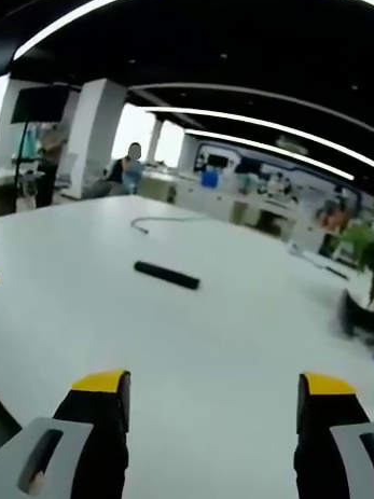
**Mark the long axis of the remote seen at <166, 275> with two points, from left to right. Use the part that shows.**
<134, 264> and <199, 285>

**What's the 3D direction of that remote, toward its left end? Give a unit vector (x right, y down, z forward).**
[-0.94, -0.28, 0.21]

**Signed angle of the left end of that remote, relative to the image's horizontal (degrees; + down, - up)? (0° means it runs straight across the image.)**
-18

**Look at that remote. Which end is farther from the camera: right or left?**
left

